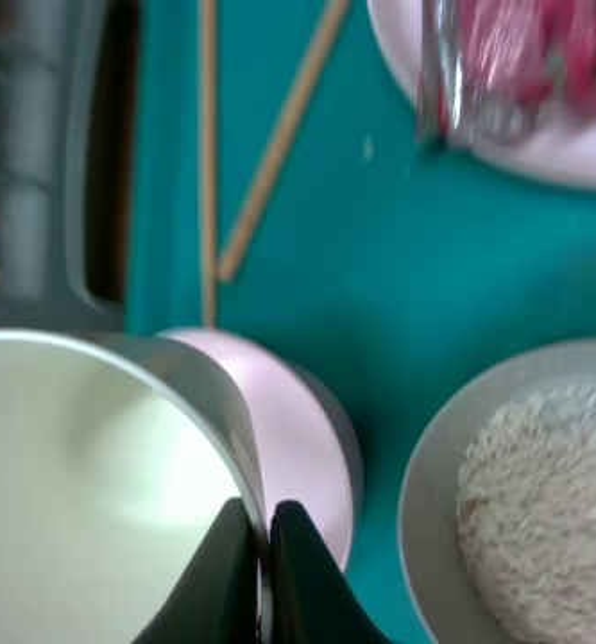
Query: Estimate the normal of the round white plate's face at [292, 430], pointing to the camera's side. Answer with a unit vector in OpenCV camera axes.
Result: [-0.55, 0.16, -0.82]
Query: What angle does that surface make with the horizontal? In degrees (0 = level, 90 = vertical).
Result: 13°.
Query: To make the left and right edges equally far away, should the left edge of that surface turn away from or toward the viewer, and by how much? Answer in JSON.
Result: {"turn": "toward", "degrees": 36}
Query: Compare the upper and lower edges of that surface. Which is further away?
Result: The lower edge.
